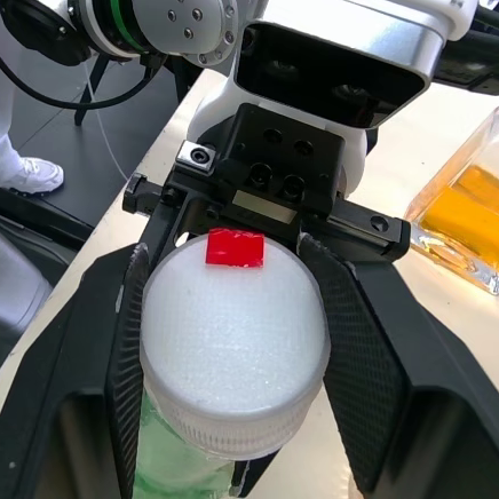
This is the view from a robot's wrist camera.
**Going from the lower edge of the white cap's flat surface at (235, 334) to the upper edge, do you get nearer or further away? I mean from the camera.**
Further away.

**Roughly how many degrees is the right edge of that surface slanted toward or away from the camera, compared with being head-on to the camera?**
Away by 3 degrees.

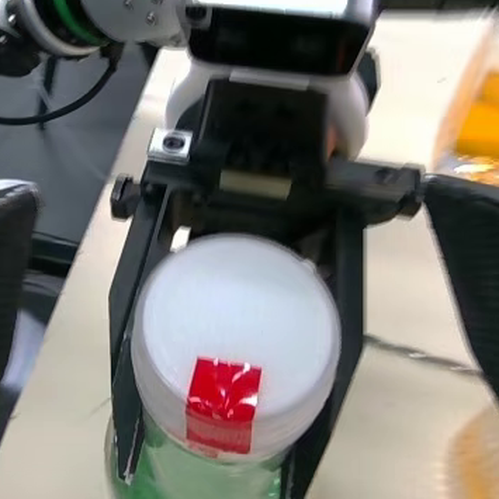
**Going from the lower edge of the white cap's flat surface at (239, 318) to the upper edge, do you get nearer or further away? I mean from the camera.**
Further away.

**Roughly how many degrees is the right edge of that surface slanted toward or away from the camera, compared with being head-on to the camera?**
Away by 7 degrees.

